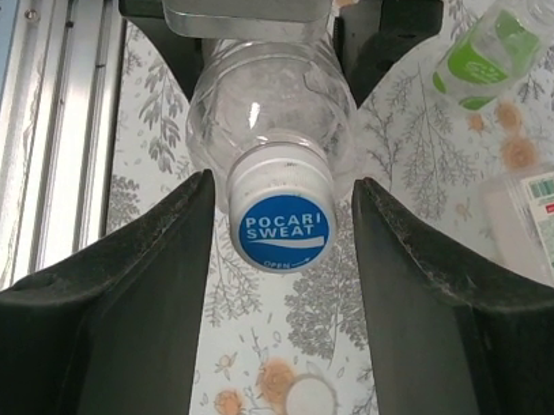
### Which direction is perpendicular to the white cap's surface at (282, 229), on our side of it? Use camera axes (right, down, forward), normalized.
x=0.02, y=0.56, z=-0.83

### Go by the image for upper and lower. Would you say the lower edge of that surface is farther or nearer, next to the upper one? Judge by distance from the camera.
Farther.

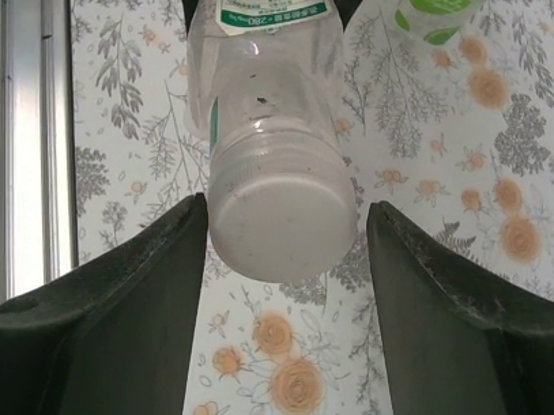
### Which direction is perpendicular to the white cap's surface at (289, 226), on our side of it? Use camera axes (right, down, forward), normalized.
x=0.08, y=0.62, z=-0.78

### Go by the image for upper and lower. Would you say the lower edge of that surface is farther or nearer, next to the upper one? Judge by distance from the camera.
Farther.

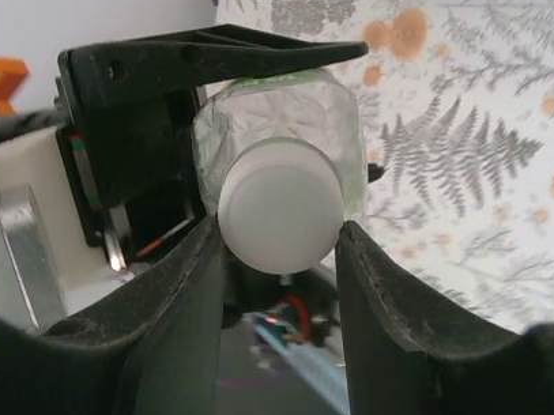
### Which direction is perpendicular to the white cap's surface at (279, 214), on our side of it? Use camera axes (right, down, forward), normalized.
x=0.01, y=0.35, z=-0.94

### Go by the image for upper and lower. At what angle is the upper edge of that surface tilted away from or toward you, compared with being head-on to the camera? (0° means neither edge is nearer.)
Toward me by 21 degrees.

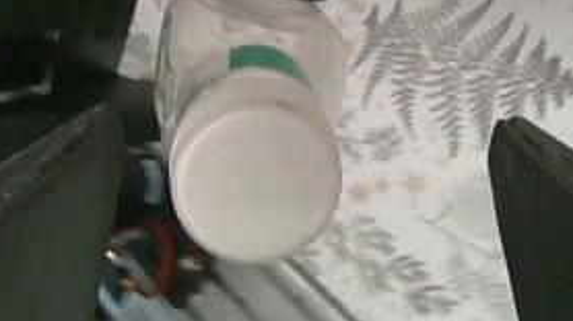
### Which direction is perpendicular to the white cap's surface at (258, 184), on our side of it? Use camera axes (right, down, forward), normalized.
x=0.04, y=0.33, z=-0.94

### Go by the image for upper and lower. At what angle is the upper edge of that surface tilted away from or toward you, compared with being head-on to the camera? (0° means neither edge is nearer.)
Toward me by 21 degrees.

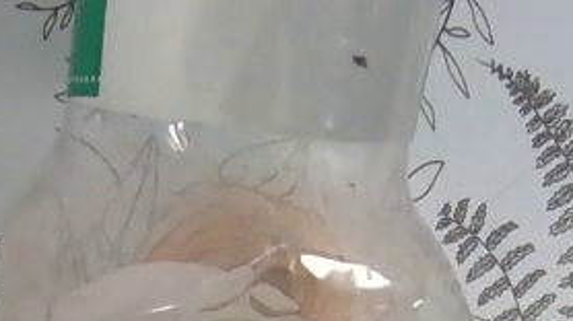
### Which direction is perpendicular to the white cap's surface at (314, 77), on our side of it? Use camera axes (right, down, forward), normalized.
x=0.35, y=0.03, z=-0.94

